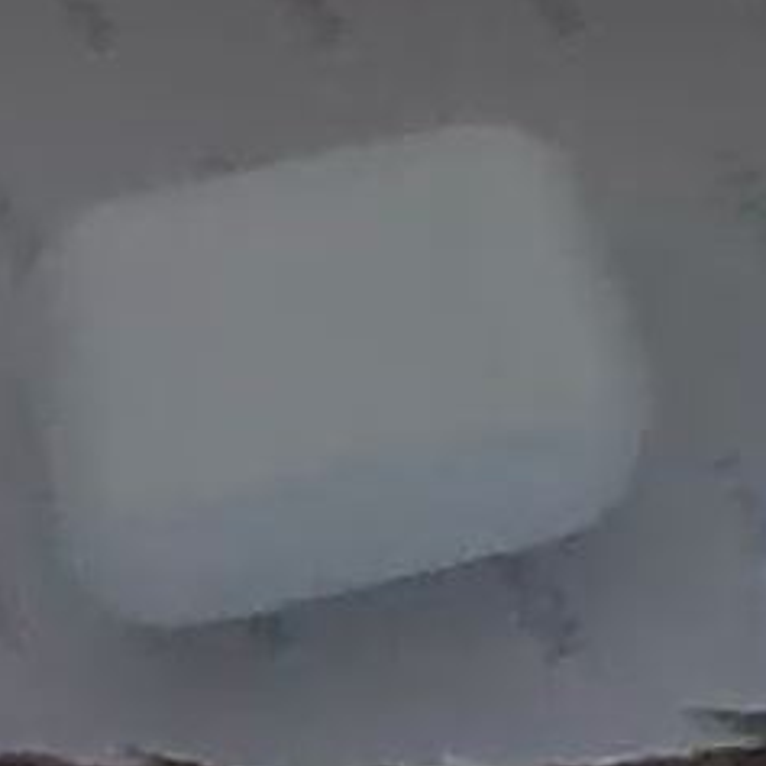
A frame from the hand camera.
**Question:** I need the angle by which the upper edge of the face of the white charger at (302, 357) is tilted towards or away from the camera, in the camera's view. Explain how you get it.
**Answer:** Normal (right, down, forward): (-0.14, -0.40, -0.90)
Result: away by 25 deg

